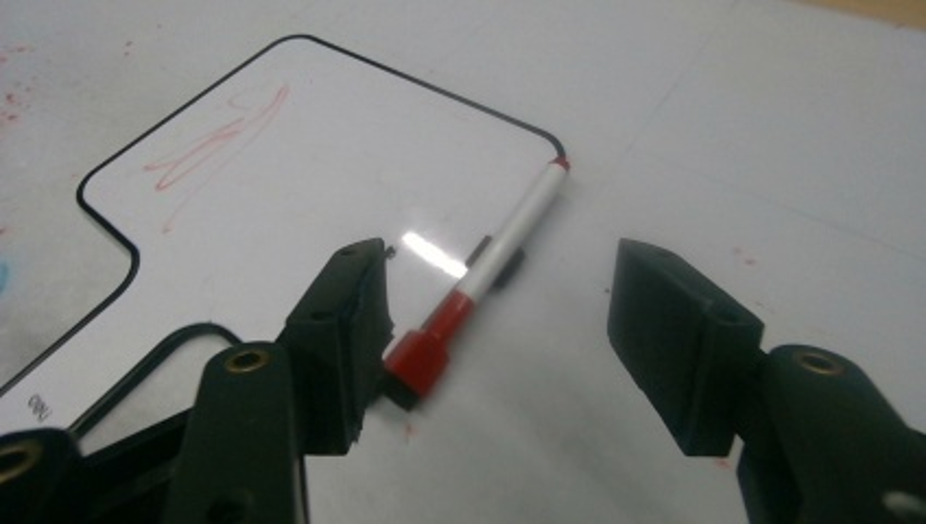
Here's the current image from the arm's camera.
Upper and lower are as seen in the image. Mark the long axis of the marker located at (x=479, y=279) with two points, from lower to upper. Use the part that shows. (x=389, y=397) and (x=568, y=160)
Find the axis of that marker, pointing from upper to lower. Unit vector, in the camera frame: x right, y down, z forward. [-0.57, 0.72, -0.39]
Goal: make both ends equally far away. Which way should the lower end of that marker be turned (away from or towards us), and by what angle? turn it away from us by 25°
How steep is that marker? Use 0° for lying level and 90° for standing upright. 1°
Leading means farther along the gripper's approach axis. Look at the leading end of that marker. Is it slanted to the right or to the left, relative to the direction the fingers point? right
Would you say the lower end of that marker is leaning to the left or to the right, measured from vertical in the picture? left
